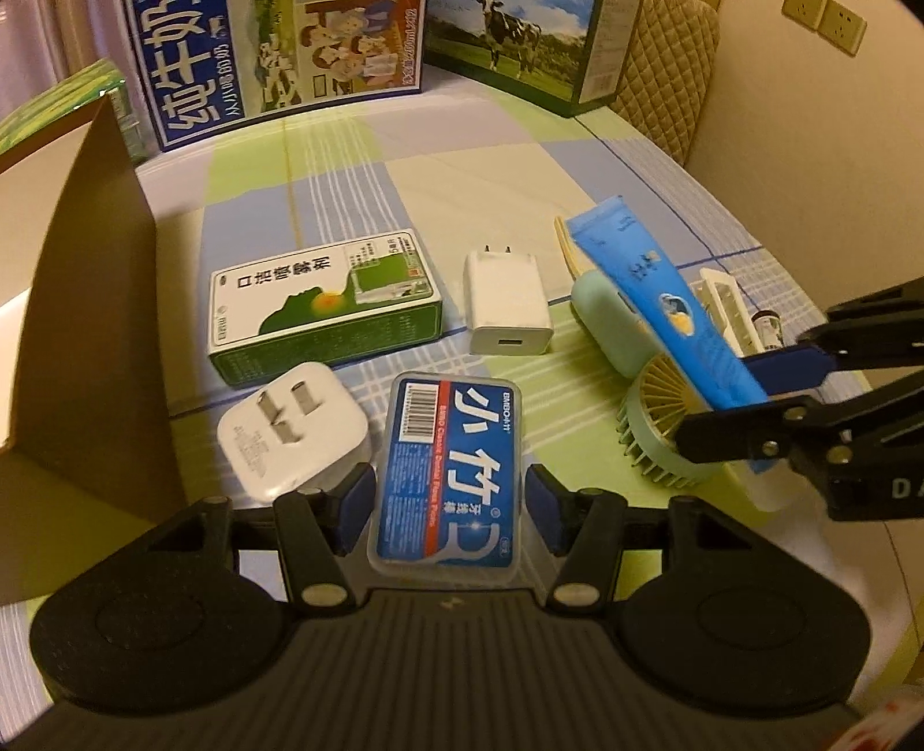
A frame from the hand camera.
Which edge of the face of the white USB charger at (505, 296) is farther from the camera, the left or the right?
right
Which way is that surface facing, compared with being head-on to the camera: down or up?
up
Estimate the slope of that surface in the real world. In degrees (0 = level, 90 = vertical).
1 degree
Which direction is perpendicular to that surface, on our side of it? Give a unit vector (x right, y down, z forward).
x=0.12, y=-0.49, z=-0.87
